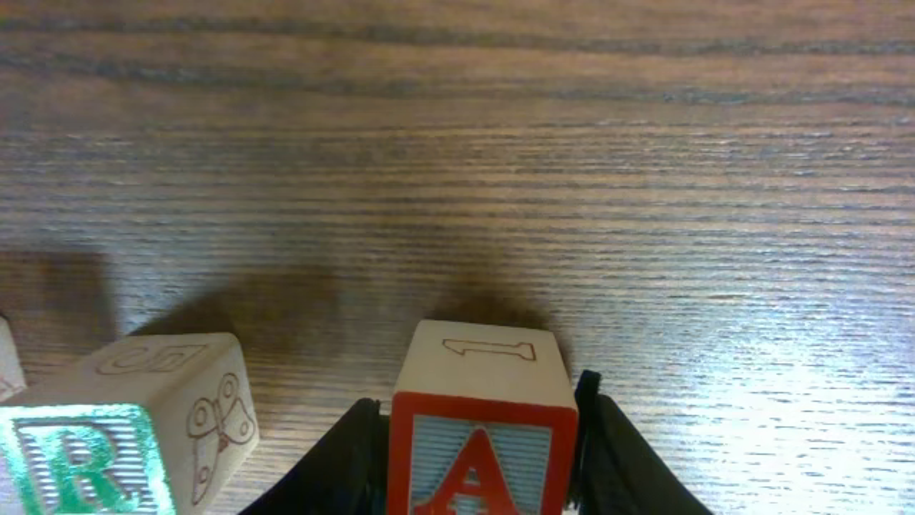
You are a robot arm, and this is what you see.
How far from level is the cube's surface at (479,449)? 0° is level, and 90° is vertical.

4°

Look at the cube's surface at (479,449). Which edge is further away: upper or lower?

Lower

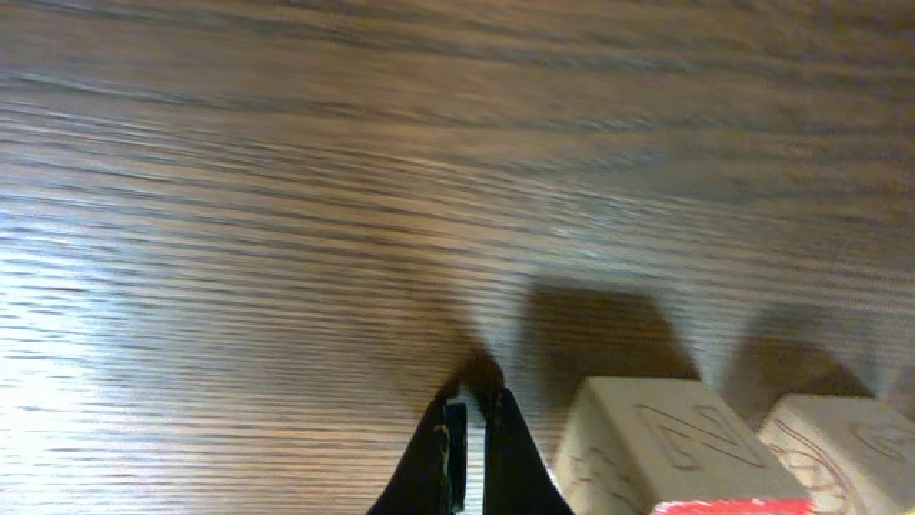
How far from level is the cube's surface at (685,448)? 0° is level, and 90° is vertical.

90°

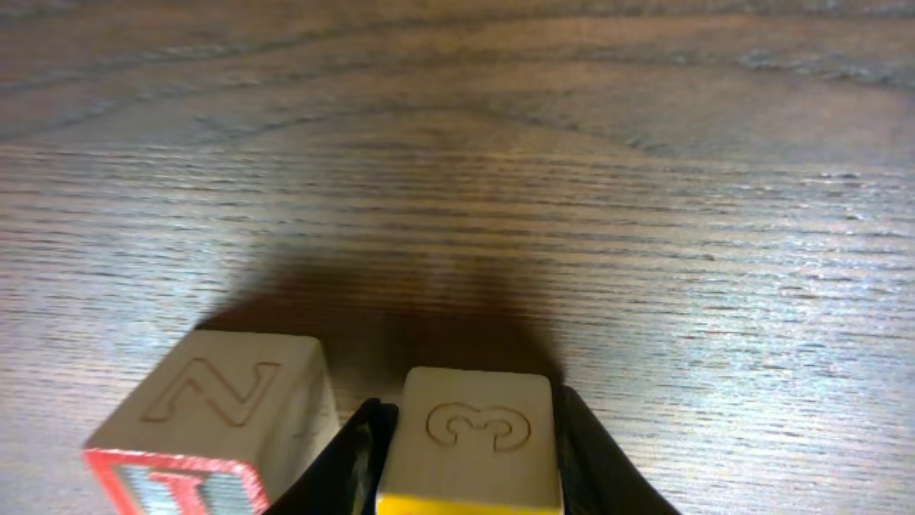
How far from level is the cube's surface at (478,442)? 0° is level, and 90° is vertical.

83°

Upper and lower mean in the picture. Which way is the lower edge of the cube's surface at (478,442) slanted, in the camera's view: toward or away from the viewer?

Toward

